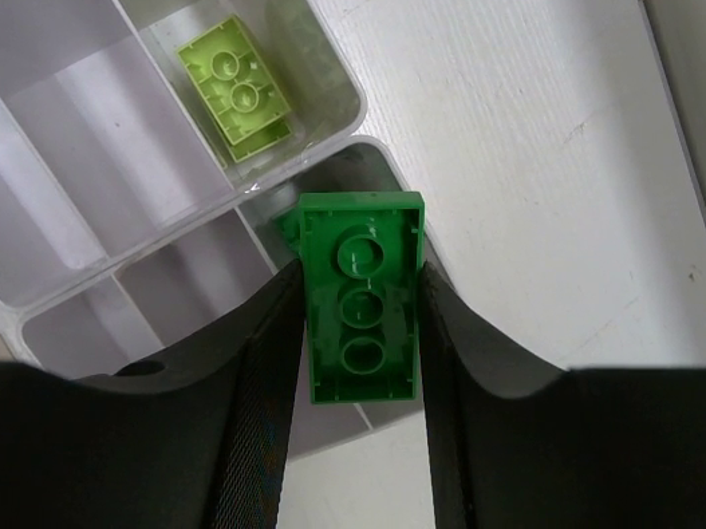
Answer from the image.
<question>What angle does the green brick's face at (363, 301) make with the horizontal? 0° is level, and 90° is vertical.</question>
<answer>18 degrees</answer>
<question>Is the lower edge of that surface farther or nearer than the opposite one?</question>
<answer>farther</answer>
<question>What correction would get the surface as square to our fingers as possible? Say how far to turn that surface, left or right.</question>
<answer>turn it left by 7 degrees</answer>
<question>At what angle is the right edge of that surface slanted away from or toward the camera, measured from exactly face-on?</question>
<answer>away from the camera by 4 degrees</answer>
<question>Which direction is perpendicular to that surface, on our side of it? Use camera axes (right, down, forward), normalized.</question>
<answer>[0.04, 0.45, -0.89]</answer>
